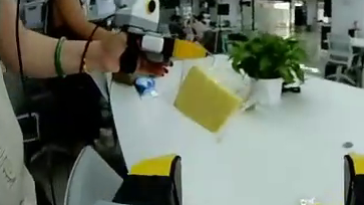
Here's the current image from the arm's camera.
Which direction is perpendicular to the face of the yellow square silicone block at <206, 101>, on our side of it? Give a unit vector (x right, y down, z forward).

(-0.40, 0.06, -0.92)

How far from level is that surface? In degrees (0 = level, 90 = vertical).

70°

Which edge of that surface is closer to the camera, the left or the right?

The right edge

